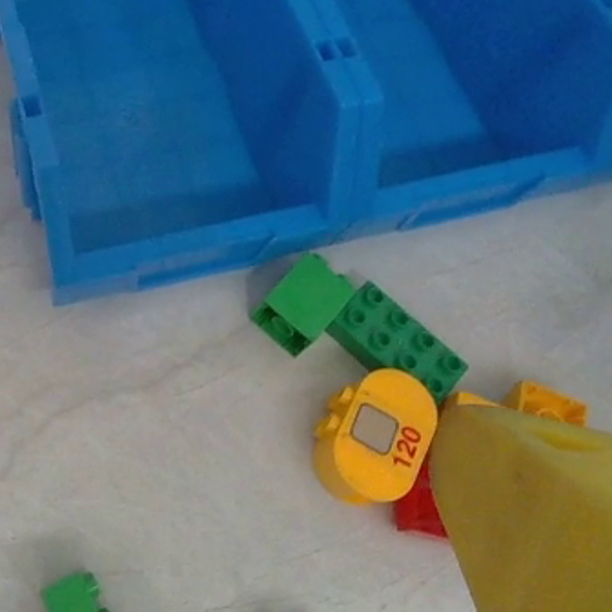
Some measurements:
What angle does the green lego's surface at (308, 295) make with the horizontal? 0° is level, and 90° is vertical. 1°
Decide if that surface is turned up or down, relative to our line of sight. Up
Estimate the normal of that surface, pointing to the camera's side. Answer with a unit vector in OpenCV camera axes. [0.31, -0.29, -0.91]
